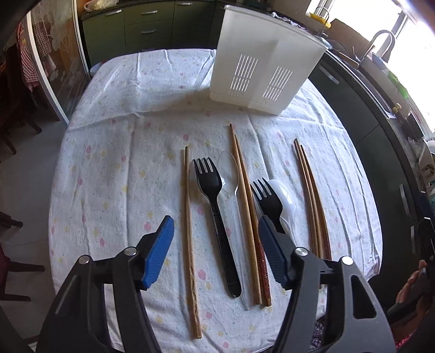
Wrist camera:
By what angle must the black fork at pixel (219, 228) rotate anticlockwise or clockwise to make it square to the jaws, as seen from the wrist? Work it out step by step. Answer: Ends: upper (203, 157); lower (237, 297)
Axis, lower to upper (right, down, forward): x=-0.23, y=-0.93, z=0.29
Fingers: x=-0.02, y=-0.26, z=0.97
Result: Turn it clockwise by 16 degrees
